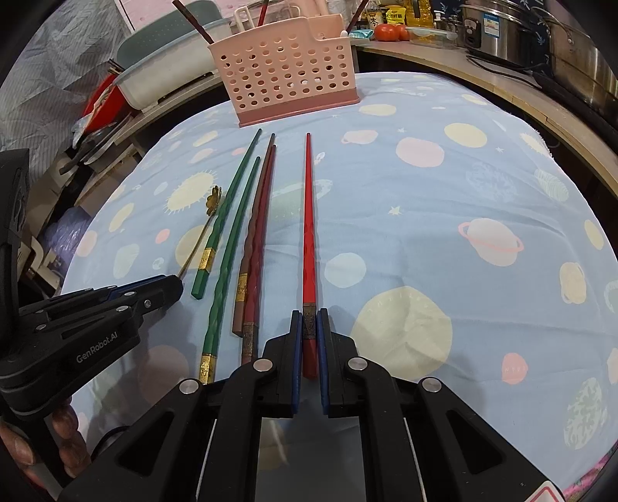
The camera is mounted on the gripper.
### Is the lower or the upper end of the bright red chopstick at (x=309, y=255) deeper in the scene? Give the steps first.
Ends: upper (x=308, y=133); lower (x=310, y=378)
Axis, lower to upper (right, down, forward): [0.00, -0.79, 0.62]
Result: the upper end

